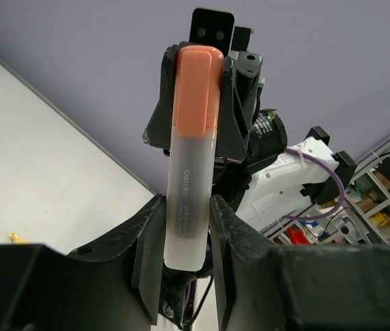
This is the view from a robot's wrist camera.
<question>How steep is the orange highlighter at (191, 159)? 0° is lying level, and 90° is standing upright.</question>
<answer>50 degrees</answer>
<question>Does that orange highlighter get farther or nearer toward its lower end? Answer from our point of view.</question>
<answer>farther</answer>
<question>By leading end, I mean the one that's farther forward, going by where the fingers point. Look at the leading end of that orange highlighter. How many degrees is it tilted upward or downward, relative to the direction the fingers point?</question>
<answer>upward by 51 degrees</answer>
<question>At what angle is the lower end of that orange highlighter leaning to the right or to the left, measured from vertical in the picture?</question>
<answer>to the left by 6 degrees</answer>
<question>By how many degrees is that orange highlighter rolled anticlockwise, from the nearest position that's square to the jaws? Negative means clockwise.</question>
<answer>-9</answer>
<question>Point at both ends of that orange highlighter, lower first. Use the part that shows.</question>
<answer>(178, 269) and (204, 45)</answer>
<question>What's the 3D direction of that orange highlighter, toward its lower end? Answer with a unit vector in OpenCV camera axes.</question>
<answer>[-0.11, 0.98, 0.19]</answer>
